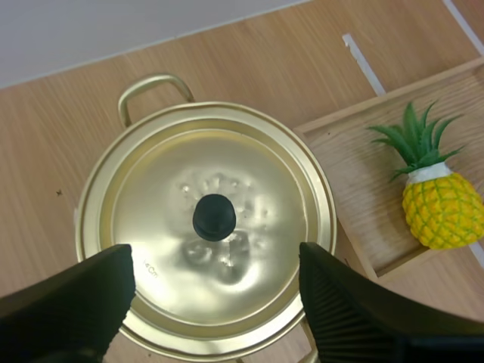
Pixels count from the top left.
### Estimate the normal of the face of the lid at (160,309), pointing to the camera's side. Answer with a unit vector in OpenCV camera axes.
x=0.10, y=-0.26, z=-0.96

